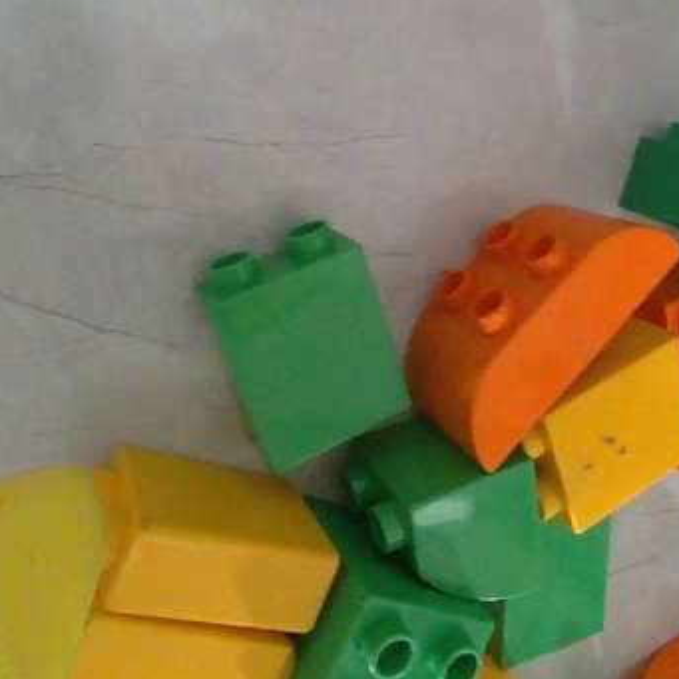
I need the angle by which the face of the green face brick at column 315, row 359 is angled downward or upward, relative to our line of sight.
down by 20°
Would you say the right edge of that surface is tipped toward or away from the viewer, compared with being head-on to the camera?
away
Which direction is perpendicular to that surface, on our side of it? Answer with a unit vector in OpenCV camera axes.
(0.34, 0.30, -0.89)
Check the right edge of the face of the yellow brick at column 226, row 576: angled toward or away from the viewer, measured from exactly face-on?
away
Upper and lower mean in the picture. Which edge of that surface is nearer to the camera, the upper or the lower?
upper
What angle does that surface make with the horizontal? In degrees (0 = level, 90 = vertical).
1°
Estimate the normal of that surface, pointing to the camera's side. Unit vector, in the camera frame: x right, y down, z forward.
(0.34, 0.31, -0.89)
